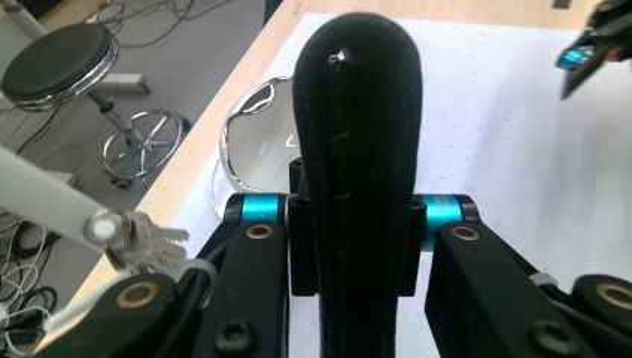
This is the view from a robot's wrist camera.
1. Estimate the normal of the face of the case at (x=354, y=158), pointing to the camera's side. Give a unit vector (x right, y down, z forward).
[-0.06, 0.35, -0.93]
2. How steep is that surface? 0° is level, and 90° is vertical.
52 degrees
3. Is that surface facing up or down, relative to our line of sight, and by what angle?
17 degrees down
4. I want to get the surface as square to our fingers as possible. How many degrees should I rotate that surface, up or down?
turn it 3 degrees up
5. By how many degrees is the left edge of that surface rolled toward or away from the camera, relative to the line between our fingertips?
4 degrees away
